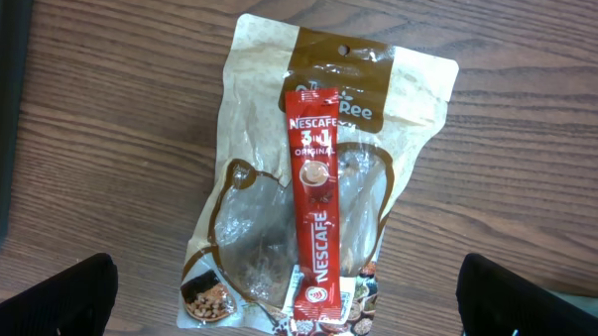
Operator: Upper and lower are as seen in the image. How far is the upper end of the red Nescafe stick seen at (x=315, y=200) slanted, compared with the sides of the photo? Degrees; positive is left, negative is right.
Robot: 3
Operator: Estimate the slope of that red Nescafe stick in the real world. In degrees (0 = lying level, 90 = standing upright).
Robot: 2°
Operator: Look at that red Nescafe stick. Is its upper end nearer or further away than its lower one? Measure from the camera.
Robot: nearer
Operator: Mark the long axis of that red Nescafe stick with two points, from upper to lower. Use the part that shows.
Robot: (x=310, y=90) and (x=321, y=320)
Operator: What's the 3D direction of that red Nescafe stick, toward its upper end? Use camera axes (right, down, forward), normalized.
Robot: (-0.05, -0.99, -0.15)
